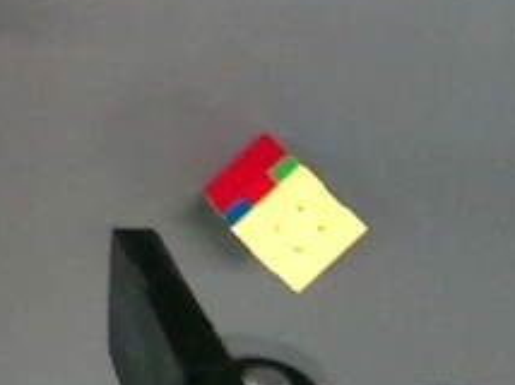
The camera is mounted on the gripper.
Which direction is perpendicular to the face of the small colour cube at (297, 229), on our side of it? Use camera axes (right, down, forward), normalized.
(0.34, 0.37, -0.86)
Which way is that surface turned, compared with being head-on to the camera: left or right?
Right.
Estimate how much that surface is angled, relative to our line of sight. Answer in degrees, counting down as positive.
26
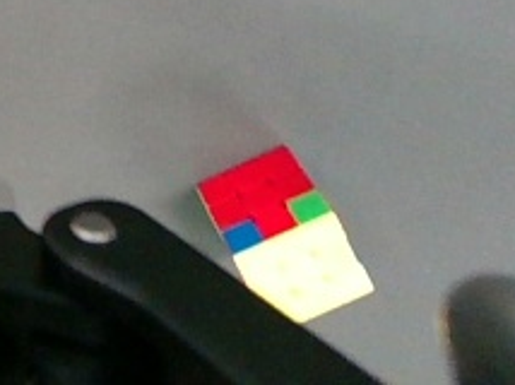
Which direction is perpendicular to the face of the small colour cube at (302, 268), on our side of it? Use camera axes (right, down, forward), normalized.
(0.34, 0.60, -0.73)
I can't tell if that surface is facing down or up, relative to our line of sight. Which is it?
Down.
